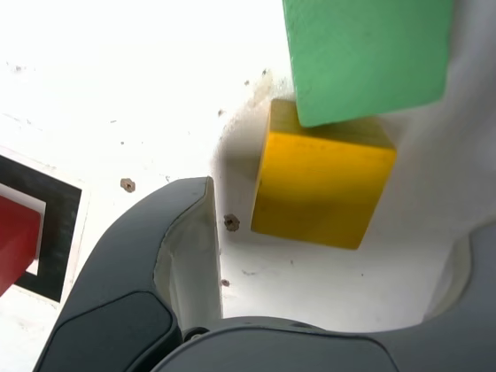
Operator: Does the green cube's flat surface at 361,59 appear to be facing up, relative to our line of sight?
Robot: No.
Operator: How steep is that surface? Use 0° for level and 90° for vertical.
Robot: 3°.
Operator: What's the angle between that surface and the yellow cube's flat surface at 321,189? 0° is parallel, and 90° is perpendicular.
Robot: 3°.
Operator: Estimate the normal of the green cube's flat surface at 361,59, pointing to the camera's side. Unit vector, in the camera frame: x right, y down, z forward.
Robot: [-0.12, 0.47, -0.87]
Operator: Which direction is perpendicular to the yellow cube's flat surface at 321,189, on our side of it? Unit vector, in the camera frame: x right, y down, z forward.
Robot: [-0.07, 0.45, -0.89]
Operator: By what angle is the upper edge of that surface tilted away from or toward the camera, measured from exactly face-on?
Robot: 27° toward.
